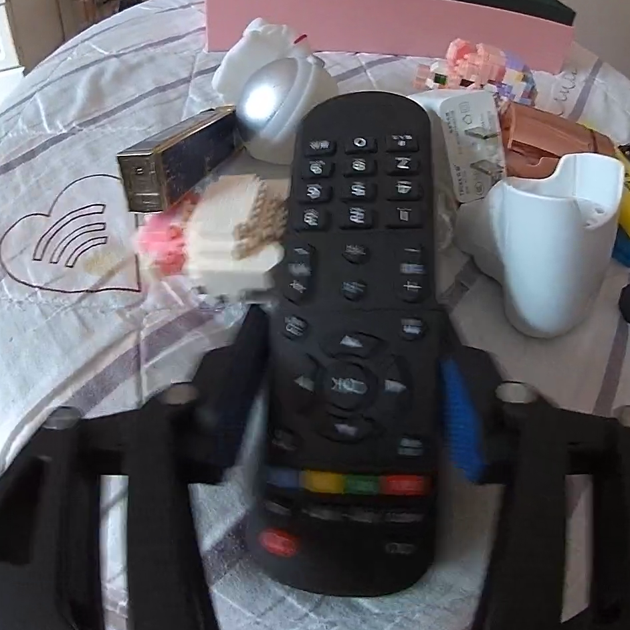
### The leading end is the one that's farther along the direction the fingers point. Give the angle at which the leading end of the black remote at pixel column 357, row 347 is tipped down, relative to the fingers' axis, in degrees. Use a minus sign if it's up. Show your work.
Ends: upper column 363, row 91; lower column 347, row 595
Axis, lower to upper (right, down, forward): x=0.07, y=-0.94, z=0.33
Fingers: x=0.05, y=-0.50, z=0.86
Result: -41

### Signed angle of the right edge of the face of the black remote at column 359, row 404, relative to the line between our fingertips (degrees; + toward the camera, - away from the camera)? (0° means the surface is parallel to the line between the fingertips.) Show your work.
Normal (right, down, forward): x=-0.11, y=-0.35, z=-0.93
Line between the fingertips: x=1.00, y=0.01, z=-0.05
Result: 4

